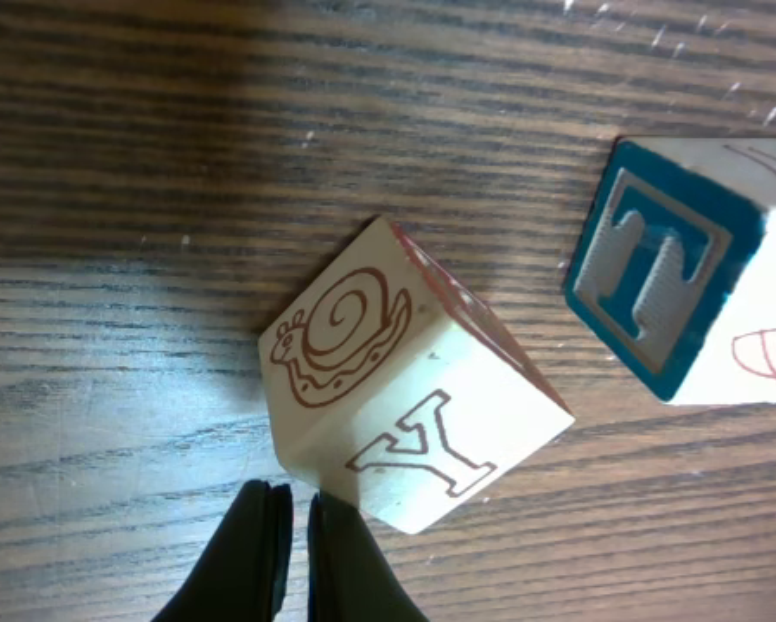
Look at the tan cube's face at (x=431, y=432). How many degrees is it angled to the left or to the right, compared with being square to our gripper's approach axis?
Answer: 4° right
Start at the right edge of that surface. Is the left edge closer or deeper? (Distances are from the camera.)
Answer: Closer
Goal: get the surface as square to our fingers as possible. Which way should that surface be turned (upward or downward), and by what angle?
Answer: Turn it 6° up
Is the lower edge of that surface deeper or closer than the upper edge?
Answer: Deeper
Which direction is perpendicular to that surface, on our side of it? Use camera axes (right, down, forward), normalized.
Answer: (0.22, 0.53, -0.82)
